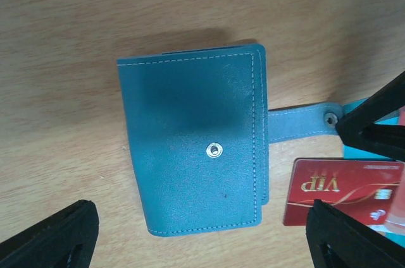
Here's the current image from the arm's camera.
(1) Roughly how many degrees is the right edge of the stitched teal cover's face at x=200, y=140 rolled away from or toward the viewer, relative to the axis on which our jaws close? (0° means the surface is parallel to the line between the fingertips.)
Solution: Away from the viewer by 5°.
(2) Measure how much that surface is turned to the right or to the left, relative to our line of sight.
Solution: To the right by 5°.
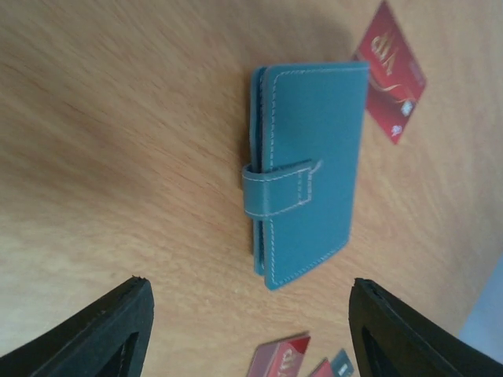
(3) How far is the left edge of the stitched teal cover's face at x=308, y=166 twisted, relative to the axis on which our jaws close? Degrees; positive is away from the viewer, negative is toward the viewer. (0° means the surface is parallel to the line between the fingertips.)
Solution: -40
